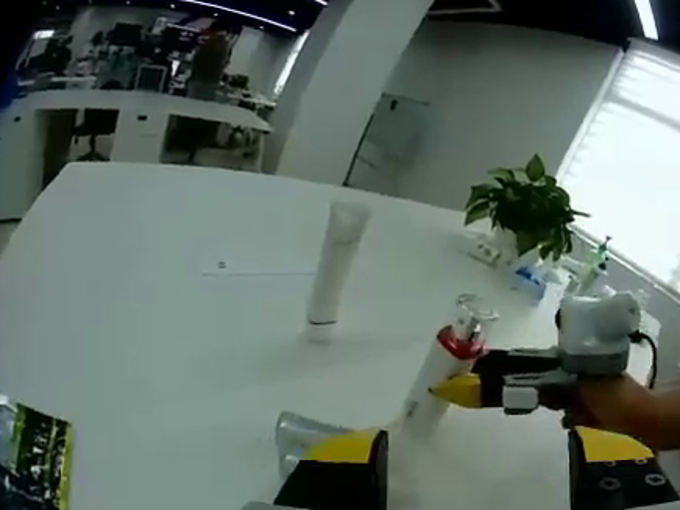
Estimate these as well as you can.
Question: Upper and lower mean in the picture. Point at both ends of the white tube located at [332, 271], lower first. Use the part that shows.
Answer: [315, 341] and [354, 202]

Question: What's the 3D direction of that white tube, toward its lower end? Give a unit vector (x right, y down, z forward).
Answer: x=-0.27, y=0.89, z=0.38

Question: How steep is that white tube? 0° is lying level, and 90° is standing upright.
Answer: 88 degrees

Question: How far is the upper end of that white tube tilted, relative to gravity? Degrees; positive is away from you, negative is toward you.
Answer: 1

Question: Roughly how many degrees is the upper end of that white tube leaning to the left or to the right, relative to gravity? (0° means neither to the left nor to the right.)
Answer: 0 degrees

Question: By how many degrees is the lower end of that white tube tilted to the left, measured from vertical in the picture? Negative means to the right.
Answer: 16

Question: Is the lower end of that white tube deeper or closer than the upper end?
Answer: deeper

